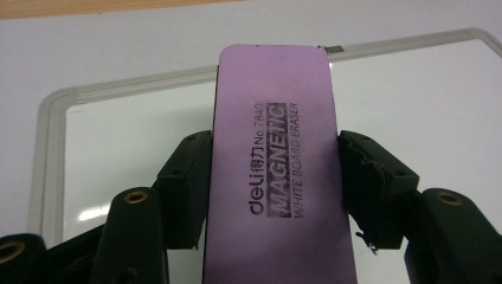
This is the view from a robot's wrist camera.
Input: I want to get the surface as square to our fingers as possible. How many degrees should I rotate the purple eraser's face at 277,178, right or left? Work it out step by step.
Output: Normal (right, down, forward): [0.02, -0.41, -0.91]
Fingers: [0.00, -0.30, 0.95]
Result: Turn it left by 2°
